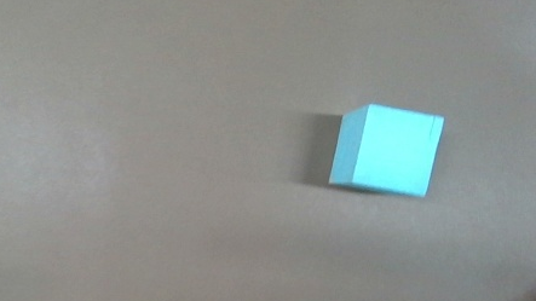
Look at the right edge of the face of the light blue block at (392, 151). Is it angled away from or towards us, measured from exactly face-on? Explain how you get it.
Normal (right, down, forward): x=0.18, y=-0.08, z=-0.98
Result: away from us

